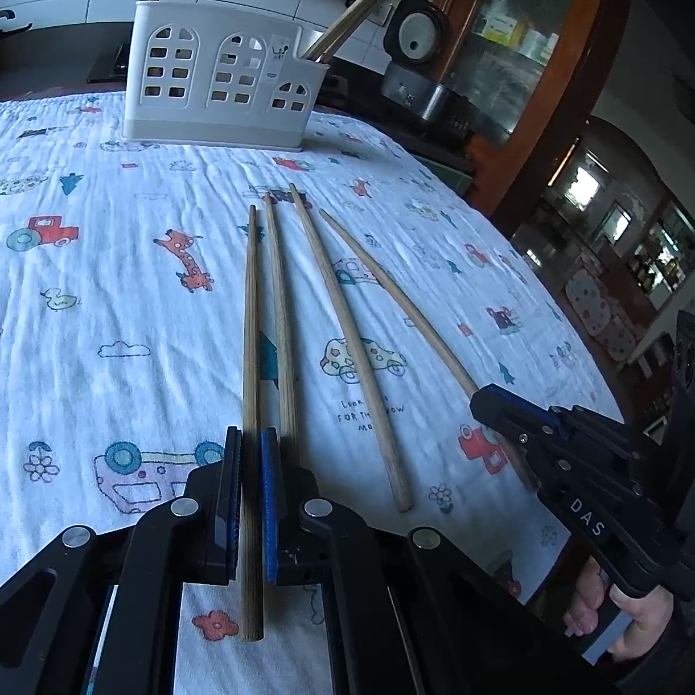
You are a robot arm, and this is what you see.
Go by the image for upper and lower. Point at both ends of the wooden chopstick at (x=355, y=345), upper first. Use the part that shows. (x=289, y=184) and (x=405, y=511)
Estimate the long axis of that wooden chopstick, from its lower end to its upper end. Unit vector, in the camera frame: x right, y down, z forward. x=-0.28, y=-0.82, z=0.50
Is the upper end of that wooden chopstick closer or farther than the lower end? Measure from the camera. farther
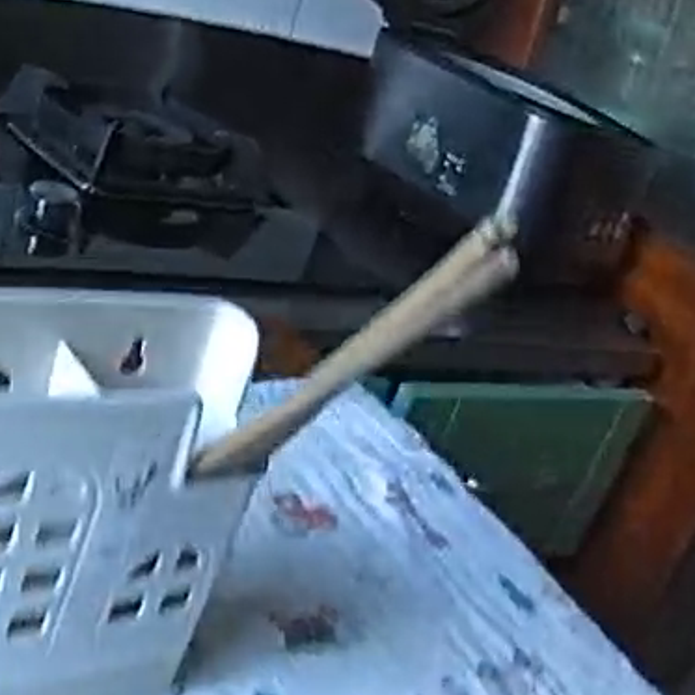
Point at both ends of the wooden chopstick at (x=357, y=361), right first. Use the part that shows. (x=515, y=234) and (x=194, y=484)
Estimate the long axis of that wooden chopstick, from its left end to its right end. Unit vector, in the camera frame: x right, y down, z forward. x=0.69, y=-0.52, z=-0.50
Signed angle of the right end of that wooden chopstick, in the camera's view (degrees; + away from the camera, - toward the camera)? -31
